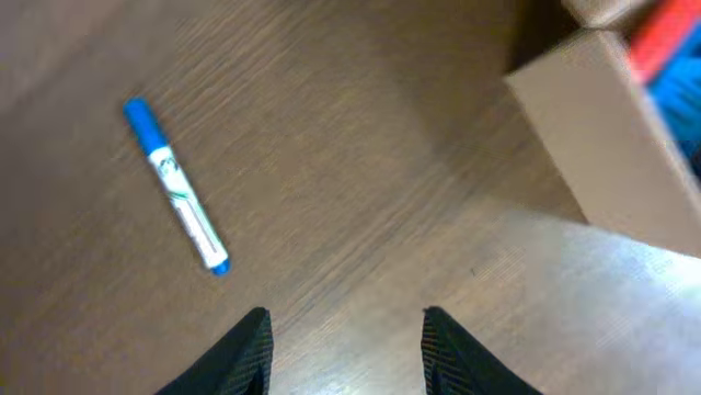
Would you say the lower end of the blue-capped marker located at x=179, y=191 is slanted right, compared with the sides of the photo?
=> yes
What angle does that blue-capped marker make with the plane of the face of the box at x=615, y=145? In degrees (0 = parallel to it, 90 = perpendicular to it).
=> 6 degrees
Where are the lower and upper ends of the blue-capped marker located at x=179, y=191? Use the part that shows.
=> x=224, y=274 and x=130, y=99
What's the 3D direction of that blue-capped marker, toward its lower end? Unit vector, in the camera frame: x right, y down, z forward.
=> (0.44, 0.89, 0.09)
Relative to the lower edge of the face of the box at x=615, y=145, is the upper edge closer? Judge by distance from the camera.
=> yes
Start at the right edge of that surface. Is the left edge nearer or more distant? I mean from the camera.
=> more distant
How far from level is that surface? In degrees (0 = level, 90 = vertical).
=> 89 degrees
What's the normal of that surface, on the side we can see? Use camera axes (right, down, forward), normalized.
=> (-0.85, 0.52, 0.09)
